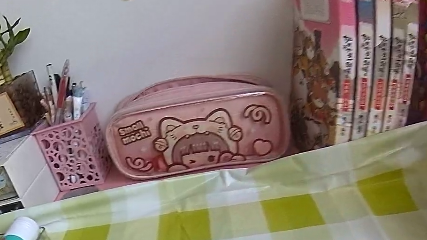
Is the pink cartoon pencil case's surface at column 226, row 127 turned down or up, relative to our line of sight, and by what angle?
Down by 17°
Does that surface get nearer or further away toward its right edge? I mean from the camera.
Further away
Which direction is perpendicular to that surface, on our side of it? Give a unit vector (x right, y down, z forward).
[0.15, 0.26, -0.95]
